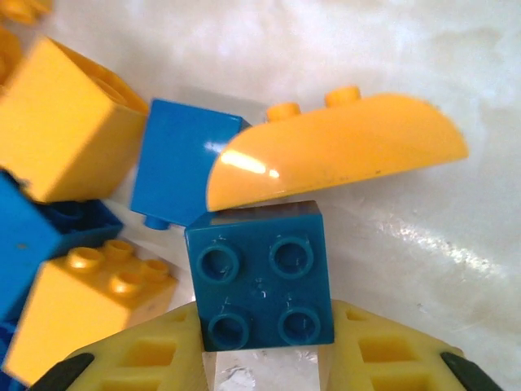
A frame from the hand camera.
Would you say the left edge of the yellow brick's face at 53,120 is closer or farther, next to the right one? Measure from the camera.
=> farther
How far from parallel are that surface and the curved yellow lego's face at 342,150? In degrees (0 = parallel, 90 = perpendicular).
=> 1 degree
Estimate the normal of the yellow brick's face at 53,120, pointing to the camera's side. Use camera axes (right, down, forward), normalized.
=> [-0.18, 0.03, -0.98]
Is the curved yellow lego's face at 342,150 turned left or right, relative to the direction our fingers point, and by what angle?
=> 12 degrees left
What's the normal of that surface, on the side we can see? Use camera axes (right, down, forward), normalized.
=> [-0.18, 0.04, -0.98]
